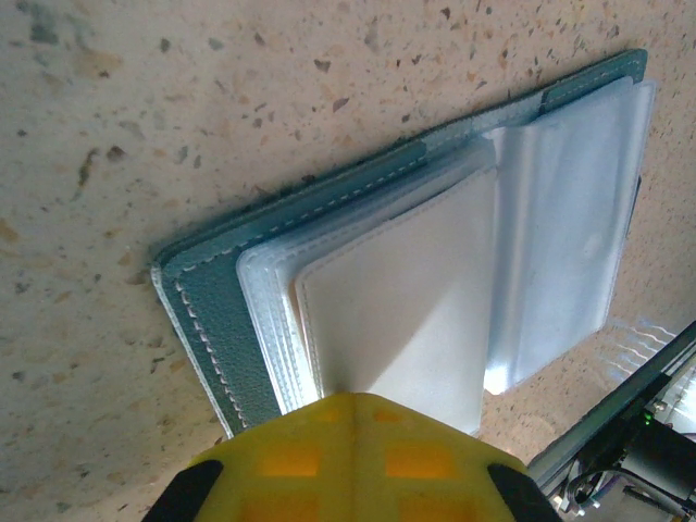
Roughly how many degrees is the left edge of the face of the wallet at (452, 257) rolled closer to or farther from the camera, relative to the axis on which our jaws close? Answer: 38° closer
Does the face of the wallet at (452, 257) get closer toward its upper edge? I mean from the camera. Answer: yes
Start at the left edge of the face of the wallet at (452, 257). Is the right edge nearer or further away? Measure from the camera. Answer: further away
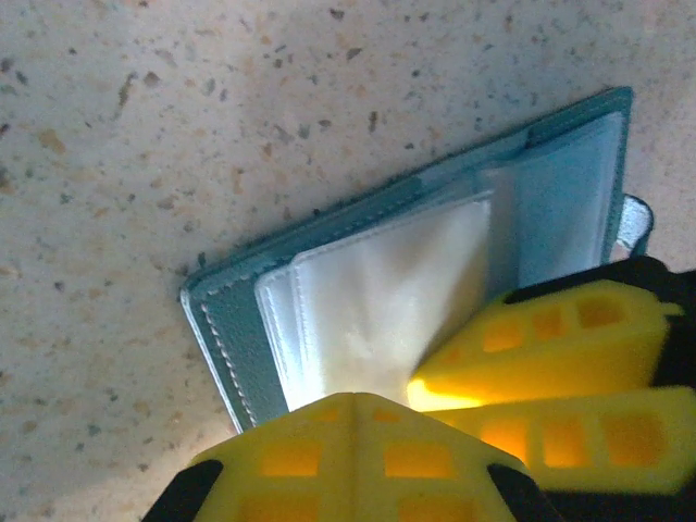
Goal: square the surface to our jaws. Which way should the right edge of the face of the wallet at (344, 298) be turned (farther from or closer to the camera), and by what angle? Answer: turn it 30° closer to the camera
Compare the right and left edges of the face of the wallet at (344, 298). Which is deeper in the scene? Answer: right
